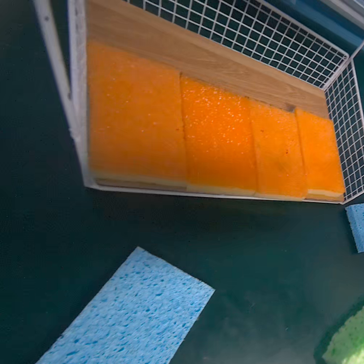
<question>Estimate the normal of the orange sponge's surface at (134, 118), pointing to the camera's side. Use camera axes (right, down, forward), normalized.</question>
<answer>[0.14, -0.38, -0.91]</answer>
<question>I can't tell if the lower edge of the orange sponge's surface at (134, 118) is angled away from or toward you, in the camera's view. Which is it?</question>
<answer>Toward</answer>
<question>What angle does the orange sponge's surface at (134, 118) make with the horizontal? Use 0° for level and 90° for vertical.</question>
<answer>1°</answer>
